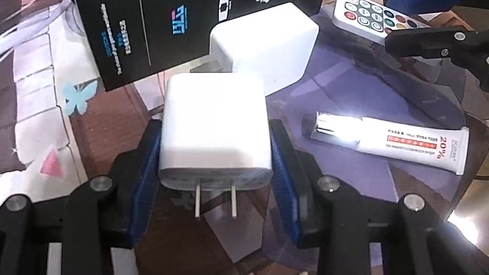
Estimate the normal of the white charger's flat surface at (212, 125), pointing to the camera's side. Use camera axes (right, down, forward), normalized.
[0.08, -0.43, -0.90]
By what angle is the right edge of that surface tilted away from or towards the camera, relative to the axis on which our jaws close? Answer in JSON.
{"direction": "towards", "degrees": 1}
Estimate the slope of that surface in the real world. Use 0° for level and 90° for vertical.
4 deg
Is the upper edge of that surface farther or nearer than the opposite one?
farther
